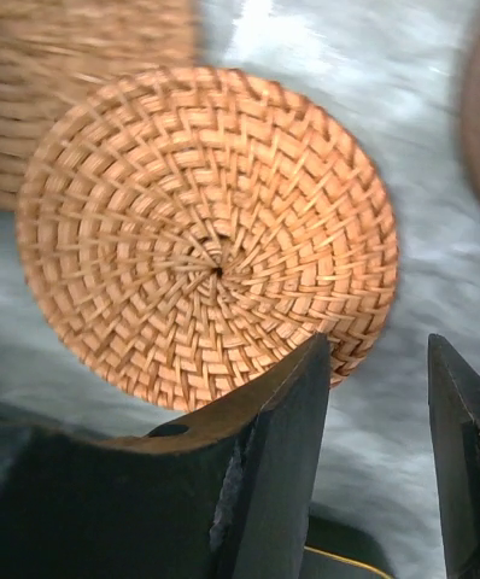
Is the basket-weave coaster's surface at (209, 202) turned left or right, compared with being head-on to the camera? Left
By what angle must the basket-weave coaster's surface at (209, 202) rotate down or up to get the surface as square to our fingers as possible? Turn it down by 35 degrees
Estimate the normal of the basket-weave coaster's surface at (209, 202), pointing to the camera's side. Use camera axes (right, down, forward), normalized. (-0.19, 0.26, -0.95)
